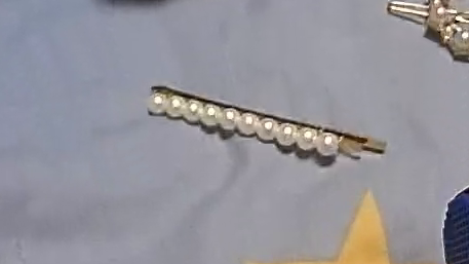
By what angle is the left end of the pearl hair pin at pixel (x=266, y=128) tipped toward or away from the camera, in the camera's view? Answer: away from the camera by 12 degrees
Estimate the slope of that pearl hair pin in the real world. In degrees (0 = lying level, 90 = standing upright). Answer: 3 degrees
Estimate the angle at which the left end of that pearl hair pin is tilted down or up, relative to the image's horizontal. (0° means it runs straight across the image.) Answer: up by 14 degrees
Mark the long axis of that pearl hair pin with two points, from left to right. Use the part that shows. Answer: (x=148, y=98) and (x=383, y=156)
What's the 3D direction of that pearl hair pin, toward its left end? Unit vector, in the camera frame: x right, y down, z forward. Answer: [-0.94, -0.24, 0.24]
